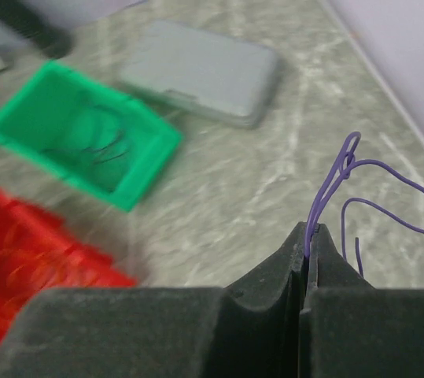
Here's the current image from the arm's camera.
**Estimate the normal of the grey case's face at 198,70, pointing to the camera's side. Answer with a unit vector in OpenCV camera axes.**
x=-0.27, y=-0.30, z=-0.92

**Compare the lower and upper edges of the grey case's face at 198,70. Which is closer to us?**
the lower edge

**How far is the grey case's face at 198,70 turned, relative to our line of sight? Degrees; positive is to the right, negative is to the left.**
-19

